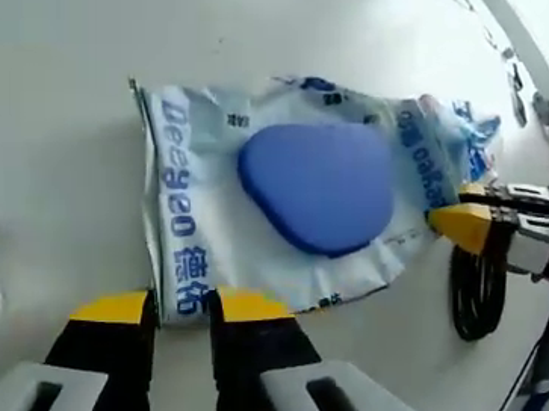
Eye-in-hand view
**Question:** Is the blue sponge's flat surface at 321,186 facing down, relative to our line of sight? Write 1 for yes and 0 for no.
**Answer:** 0

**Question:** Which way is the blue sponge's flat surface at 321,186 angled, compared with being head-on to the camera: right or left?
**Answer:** Right.

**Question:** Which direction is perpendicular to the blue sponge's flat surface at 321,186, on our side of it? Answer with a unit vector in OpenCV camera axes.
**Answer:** [0.48, -0.27, -0.83]

